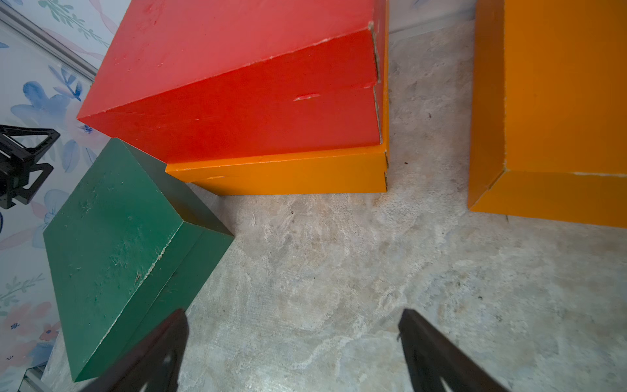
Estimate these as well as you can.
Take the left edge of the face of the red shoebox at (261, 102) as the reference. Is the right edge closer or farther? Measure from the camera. closer
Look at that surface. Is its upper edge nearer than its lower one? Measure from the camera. yes
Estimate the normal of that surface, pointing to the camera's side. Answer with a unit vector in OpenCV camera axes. x=-0.12, y=0.95, z=-0.29
